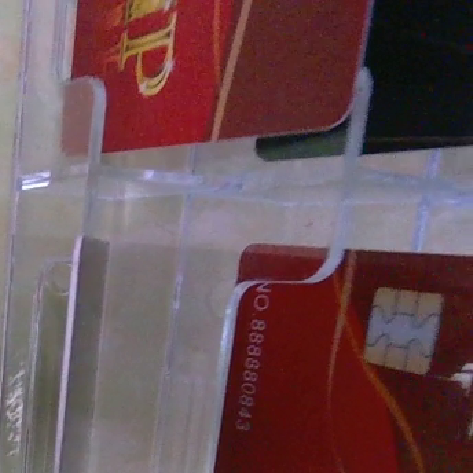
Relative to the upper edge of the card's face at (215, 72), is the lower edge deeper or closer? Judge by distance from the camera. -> closer
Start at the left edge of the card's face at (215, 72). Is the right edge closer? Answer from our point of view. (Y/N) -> Y
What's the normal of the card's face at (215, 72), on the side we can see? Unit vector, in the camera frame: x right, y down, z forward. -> x=-0.52, y=-0.08, z=-0.85
